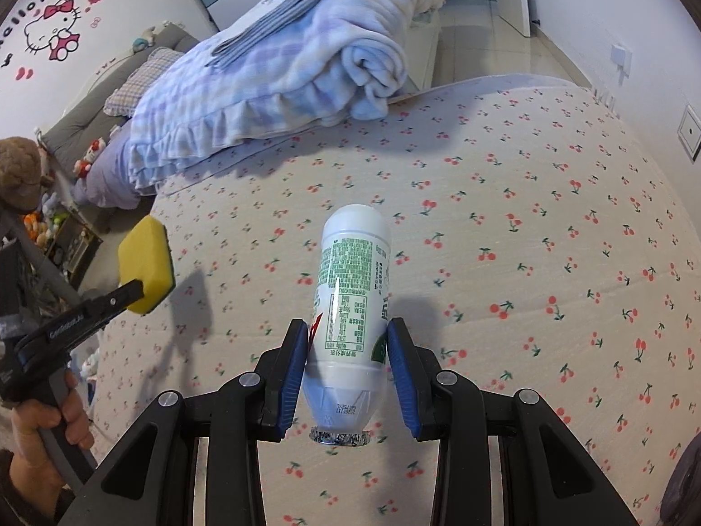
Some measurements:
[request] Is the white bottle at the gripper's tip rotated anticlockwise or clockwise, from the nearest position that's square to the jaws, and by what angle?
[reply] clockwise by 7°
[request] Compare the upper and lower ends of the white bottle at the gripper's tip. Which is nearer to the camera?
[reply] the lower end
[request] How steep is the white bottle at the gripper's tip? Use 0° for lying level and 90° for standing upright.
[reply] 1°
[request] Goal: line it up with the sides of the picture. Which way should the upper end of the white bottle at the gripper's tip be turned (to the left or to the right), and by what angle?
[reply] turn it to the left by 5°
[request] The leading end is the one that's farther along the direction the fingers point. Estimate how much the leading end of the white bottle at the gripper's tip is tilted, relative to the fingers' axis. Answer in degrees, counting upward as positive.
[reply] 46
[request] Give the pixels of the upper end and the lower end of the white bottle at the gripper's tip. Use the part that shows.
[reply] (x=360, y=204) and (x=337, y=445)
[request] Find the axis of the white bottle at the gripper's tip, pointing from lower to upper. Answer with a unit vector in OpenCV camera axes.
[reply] x=0.09, y=-0.88, z=0.47
